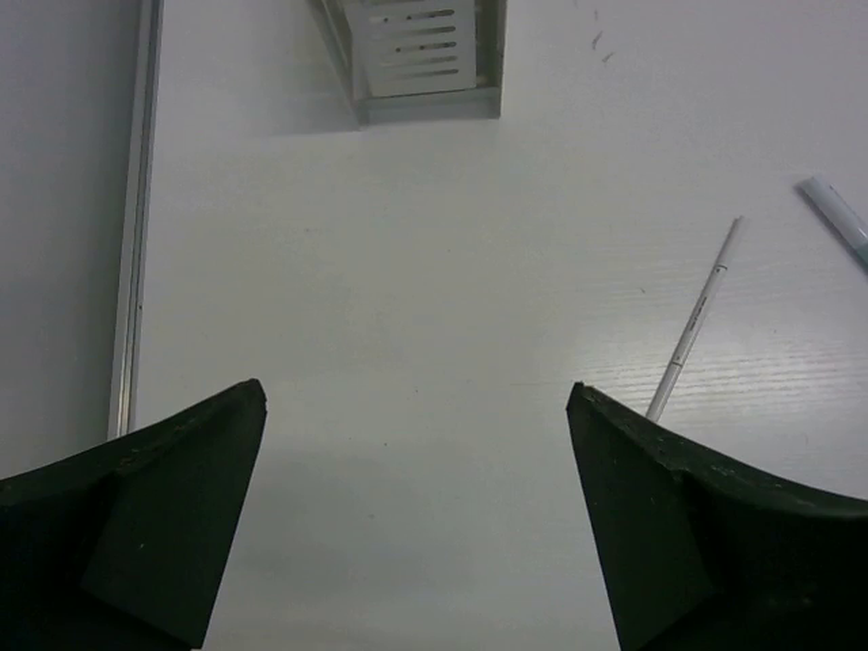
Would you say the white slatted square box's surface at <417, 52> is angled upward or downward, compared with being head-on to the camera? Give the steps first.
Normal (right, down, forward): (0.02, 0.99, -0.10)
Result: down

